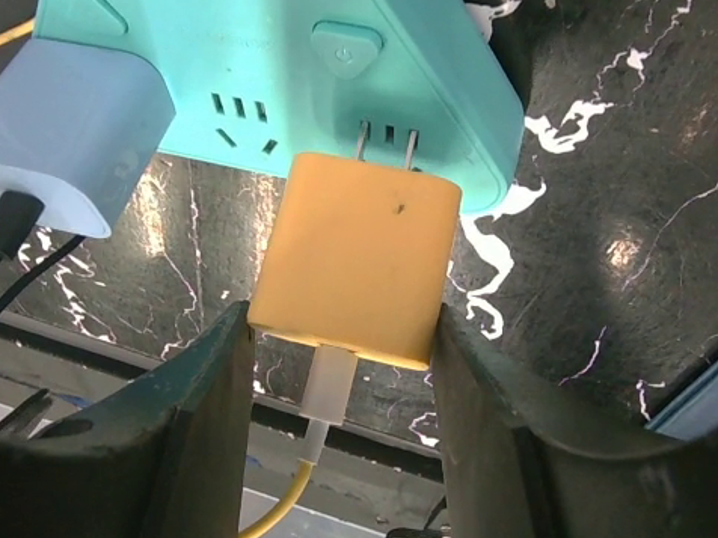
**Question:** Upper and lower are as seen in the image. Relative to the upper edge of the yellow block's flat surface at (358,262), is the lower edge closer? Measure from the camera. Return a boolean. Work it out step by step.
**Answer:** Normal (right, down, forward): x=-0.04, y=-0.20, z=-0.98
Result: true

